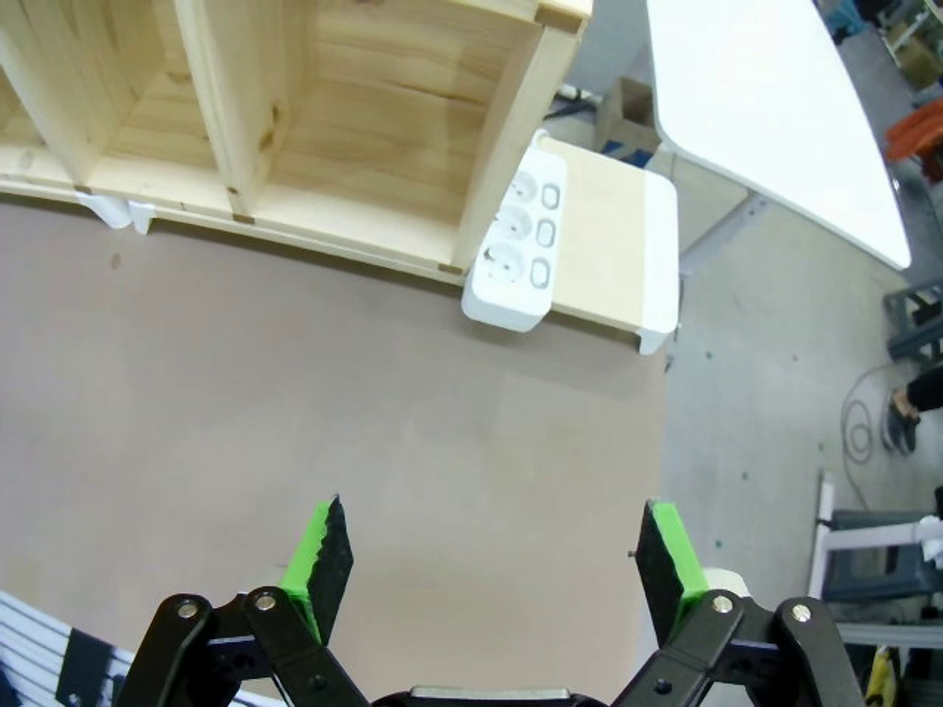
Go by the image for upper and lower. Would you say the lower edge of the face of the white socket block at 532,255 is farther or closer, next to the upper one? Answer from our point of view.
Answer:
Closer.
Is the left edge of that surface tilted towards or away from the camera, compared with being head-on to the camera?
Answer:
Towards.
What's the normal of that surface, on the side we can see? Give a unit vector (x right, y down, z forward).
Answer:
[0.17, -0.34, -0.92]
